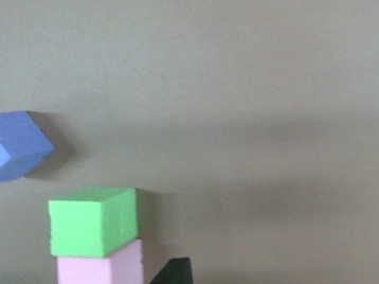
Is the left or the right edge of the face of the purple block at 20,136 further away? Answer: the right edge
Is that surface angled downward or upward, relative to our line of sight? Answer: upward
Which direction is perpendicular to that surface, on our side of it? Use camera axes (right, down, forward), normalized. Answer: [0.70, -0.57, -0.43]
